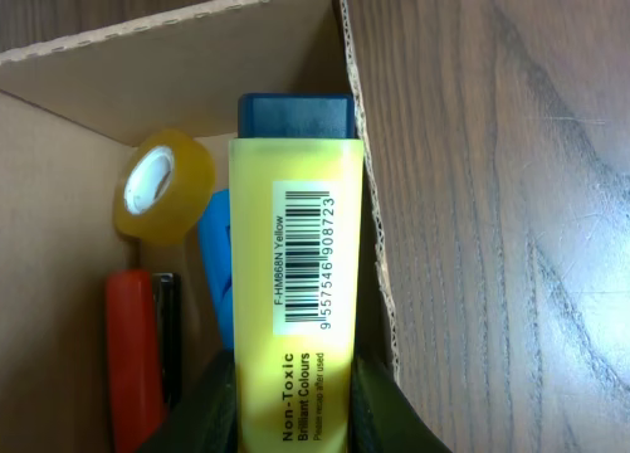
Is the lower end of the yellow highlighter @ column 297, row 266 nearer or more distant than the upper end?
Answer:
More distant.
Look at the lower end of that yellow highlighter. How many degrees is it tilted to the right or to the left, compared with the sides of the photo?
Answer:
To the right by 1 degree.
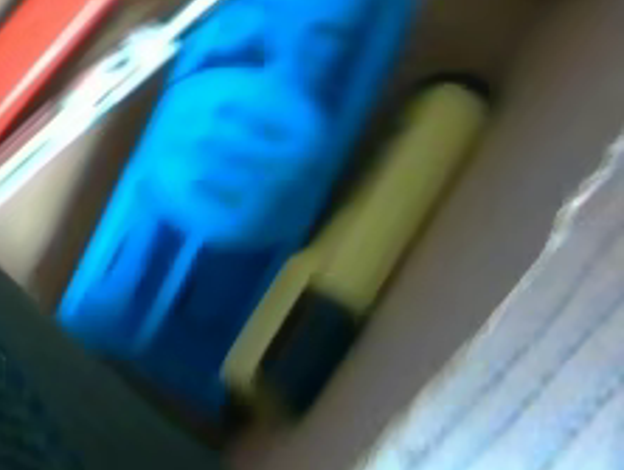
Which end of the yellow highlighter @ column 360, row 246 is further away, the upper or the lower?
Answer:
The upper end.
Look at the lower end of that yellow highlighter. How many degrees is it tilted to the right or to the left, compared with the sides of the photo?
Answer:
To the left by 35 degrees.
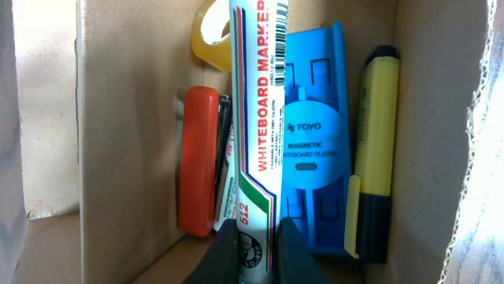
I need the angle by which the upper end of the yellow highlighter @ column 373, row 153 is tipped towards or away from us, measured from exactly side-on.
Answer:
Away from us by 8 degrees.
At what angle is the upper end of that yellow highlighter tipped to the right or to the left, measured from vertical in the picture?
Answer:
To the right by 5 degrees.
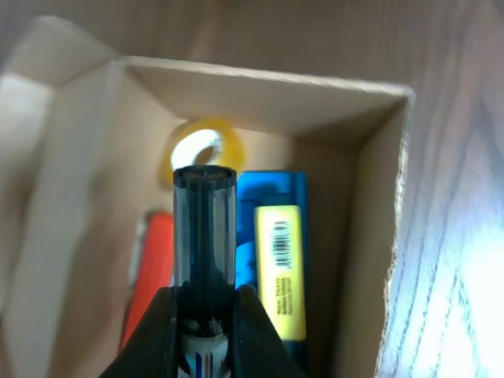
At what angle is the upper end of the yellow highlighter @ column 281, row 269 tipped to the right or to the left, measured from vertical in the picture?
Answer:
To the left by 6 degrees.
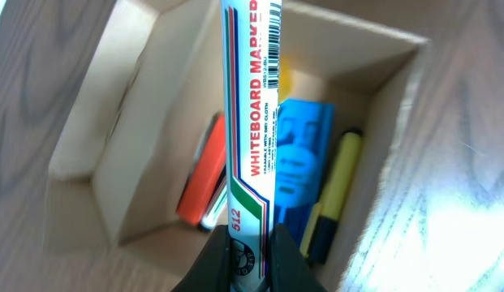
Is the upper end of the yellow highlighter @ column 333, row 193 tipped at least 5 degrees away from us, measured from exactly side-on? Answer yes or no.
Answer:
Yes.
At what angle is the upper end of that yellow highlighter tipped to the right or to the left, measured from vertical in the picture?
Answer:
To the right by 20 degrees.
